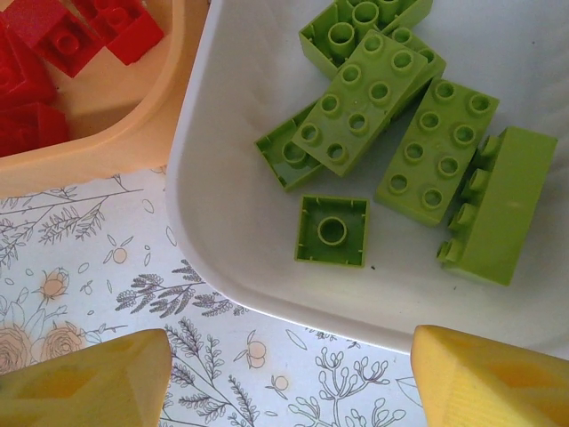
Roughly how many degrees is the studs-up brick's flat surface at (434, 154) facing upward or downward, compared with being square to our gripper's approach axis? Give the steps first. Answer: Normal (right, down, forward): x=-0.20, y=-0.16, z=-0.97
Fingers: x=0.00, y=-0.42, z=0.91
Result: 35° up
